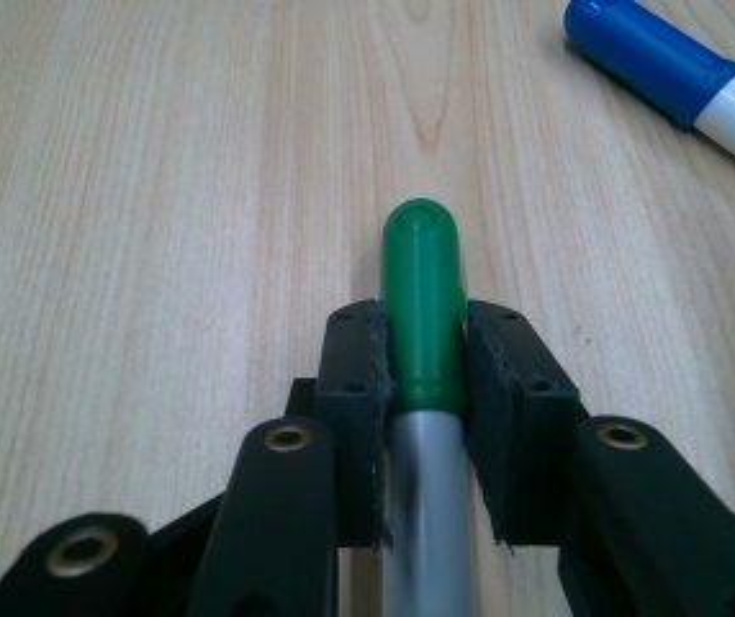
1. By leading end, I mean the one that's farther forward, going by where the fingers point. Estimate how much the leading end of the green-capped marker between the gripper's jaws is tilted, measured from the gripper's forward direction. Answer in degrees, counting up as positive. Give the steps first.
Ends: upper [416, 199]; lower [432, 414]
Axis, lower to upper (right, down, forward): x=-0.02, y=-0.87, z=0.49
Fingers: x=0.01, y=-0.31, z=0.95
Result: 43
